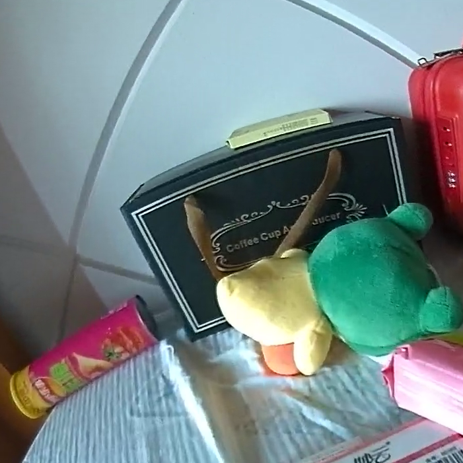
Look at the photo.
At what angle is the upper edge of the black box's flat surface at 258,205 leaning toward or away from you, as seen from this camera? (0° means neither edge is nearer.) Toward by 16°.
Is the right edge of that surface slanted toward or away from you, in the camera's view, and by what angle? Away by 3°.
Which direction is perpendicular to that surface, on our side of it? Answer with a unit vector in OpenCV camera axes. x=0.00, y=0.33, z=-0.94
